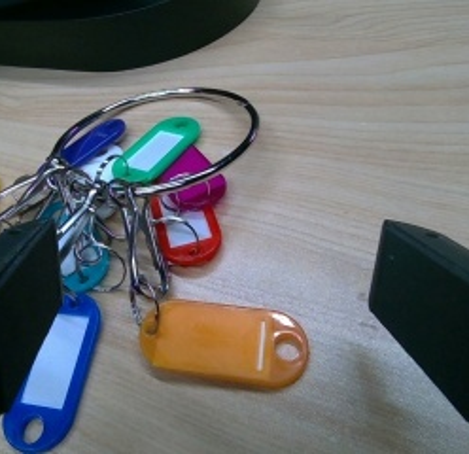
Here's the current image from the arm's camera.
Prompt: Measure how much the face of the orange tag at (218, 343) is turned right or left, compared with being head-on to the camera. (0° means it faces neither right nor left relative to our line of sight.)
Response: left by 5 degrees

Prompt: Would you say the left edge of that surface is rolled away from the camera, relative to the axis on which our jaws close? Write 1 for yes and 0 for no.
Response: 1

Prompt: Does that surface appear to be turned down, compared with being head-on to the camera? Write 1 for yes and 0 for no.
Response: 0

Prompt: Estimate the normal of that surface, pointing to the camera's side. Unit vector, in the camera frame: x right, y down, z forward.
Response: [-0.05, -0.57, -0.82]

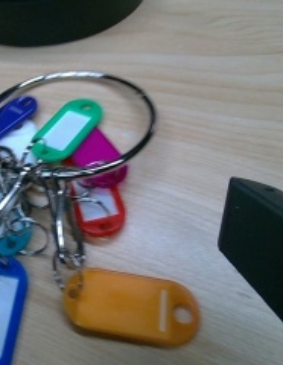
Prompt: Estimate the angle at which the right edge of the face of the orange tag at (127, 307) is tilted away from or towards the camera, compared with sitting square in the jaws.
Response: towards the camera by 4 degrees

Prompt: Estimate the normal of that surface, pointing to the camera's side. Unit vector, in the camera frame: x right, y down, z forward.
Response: [0.12, -0.49, -0.86]

